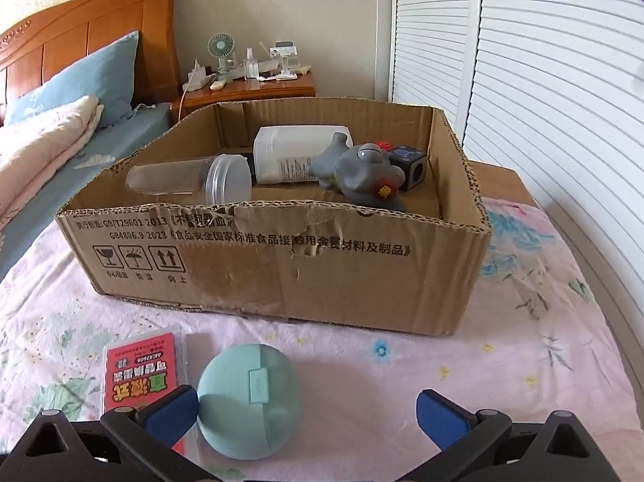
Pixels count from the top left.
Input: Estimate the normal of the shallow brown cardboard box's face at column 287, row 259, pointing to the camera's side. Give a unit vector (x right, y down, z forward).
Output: (-0.17, 0.59, -0.79)
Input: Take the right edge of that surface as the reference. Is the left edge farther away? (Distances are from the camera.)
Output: yes
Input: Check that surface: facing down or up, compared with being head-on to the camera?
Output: down
